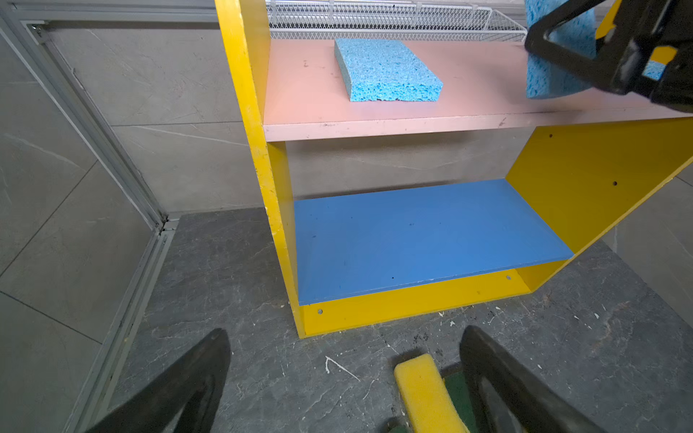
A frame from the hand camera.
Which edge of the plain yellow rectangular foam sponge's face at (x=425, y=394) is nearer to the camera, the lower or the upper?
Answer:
Lower.
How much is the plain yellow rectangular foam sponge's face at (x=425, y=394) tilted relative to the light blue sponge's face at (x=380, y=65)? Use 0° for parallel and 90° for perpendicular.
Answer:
1°.
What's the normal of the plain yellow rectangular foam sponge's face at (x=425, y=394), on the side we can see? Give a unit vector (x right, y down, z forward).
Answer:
(0.04, -0.67, -0.75)
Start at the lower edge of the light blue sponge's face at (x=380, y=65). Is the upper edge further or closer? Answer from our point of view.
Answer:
Further.
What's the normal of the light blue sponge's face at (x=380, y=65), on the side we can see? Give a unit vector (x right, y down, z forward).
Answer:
(0.06, -0.66, -0.75)
